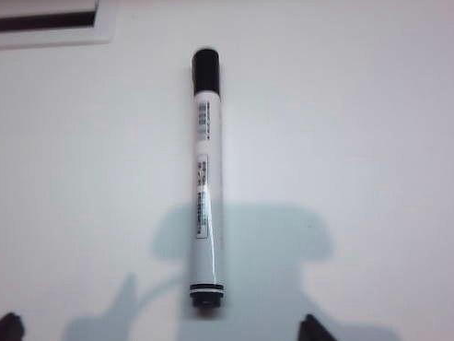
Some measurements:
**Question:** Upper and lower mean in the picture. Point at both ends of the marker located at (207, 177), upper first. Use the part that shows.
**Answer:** (208, 49) and (207, 307)

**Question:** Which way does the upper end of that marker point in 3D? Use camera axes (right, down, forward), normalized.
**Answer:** [-0.02, -0.91, 0.41]

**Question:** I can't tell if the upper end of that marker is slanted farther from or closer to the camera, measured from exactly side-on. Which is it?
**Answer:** Farther

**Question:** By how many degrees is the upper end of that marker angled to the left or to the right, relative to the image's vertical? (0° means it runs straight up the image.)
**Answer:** 0°

